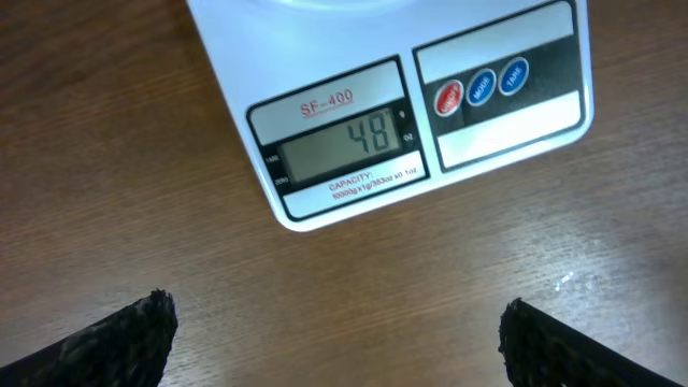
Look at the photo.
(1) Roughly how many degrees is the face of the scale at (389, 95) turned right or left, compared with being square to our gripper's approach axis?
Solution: 4 deg right
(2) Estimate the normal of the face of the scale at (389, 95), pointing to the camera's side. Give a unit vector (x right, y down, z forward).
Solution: x=0.06, y=0.32, z=-0.95
